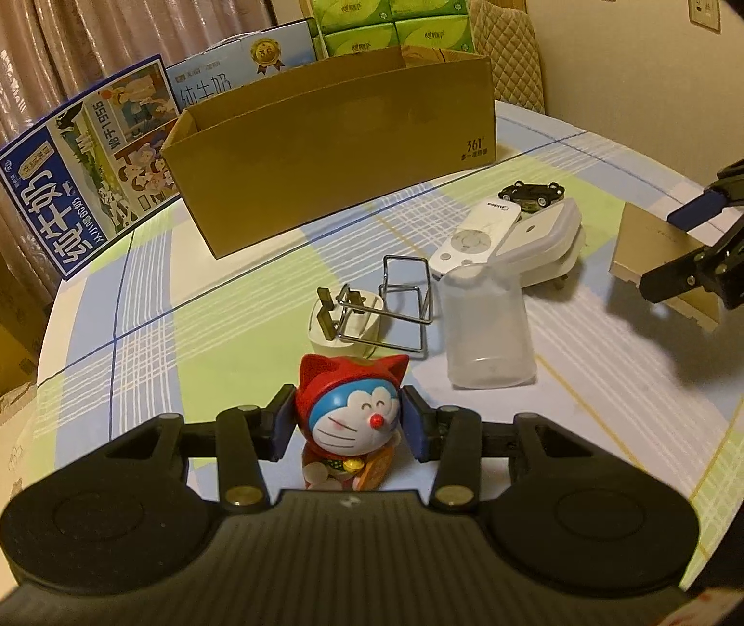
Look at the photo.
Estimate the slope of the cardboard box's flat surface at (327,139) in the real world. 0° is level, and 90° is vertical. 87°
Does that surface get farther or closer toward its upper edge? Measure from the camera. closer
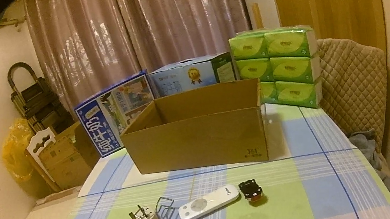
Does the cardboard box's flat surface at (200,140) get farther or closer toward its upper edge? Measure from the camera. closer
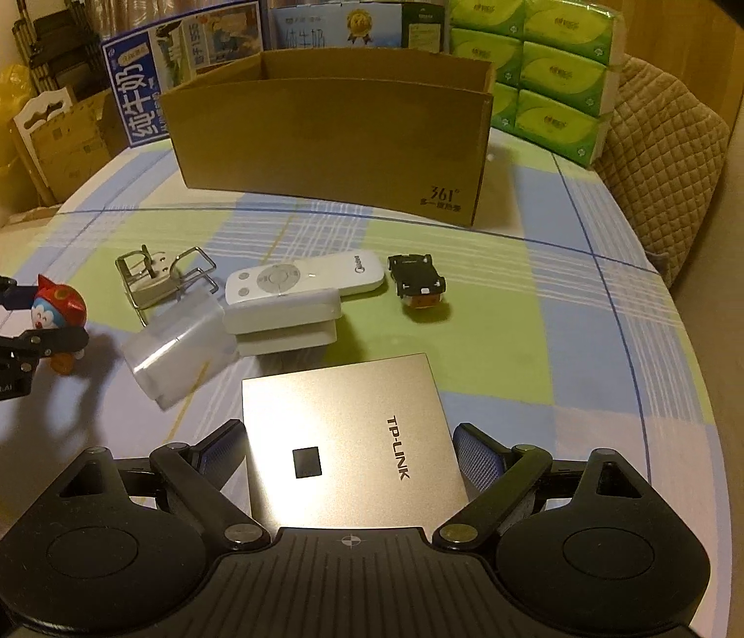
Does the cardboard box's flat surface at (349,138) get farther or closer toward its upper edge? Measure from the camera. closer
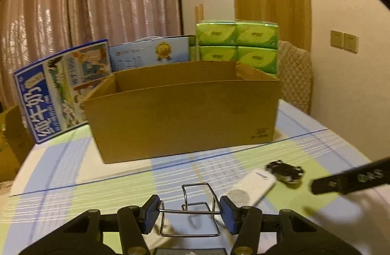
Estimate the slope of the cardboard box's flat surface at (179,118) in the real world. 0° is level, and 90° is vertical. 88°
